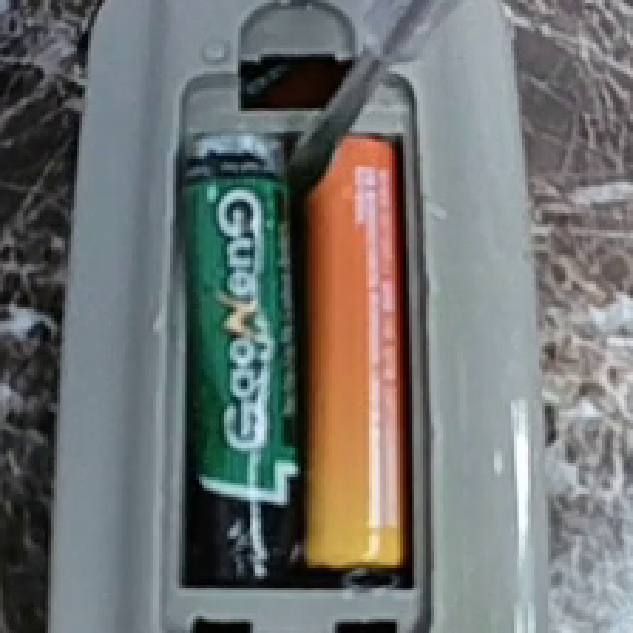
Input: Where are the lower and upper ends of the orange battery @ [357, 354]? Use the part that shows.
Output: [355, 571] and [355, 137]
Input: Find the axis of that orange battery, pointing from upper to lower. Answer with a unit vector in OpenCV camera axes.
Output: [-0.01, 0.95, -0.30]
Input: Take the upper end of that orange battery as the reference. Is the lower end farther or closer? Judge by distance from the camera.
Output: closer
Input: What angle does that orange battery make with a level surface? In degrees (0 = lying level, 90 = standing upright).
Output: 0 deg
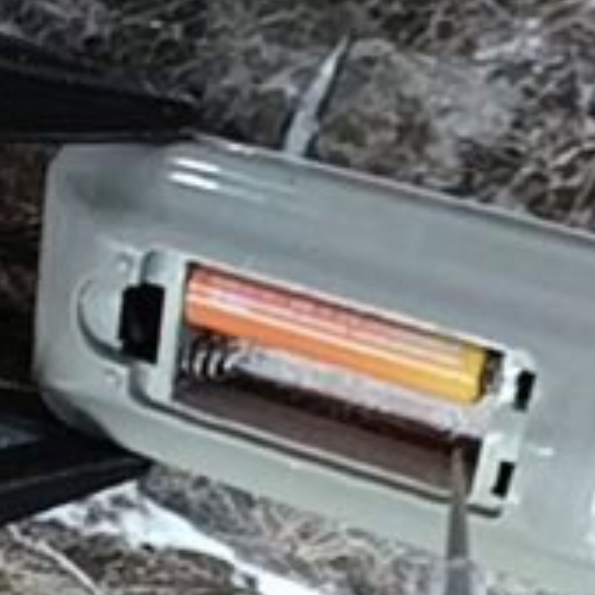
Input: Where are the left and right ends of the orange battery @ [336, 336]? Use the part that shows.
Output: [185, 292] and [487, 380]
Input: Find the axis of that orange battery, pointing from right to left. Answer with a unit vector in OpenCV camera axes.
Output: [-0.92, -0.26, 0.28]
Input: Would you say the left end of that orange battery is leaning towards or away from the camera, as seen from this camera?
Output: away
